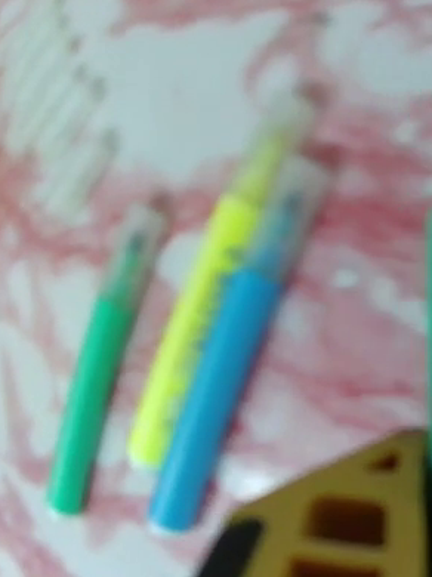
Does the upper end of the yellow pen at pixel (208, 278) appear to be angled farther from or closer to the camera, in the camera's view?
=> Closer
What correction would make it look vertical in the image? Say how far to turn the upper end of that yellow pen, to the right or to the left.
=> Turn it left by 23°
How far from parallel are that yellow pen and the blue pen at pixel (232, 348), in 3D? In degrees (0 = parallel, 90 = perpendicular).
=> 1°
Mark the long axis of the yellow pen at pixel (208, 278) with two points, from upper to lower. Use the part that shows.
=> (298, 93) and (138, 465)
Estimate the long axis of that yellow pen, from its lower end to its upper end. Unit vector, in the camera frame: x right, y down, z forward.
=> x=0.42, y=-0.90, z=-0.14
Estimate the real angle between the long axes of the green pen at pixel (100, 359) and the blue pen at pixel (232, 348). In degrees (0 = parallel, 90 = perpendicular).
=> 1°
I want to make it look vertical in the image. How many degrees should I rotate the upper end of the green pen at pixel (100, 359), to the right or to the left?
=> Turn it left by 16°
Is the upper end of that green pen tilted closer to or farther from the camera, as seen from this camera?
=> Closer
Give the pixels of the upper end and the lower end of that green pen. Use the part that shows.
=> (154, 205) and (63, 513)
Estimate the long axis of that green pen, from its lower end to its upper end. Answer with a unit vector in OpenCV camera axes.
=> x=0.38, y=-0.91, z=-0.14
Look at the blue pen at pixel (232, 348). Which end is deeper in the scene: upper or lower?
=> Lower
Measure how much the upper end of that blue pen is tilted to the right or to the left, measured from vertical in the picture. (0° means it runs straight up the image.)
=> Right by 21°
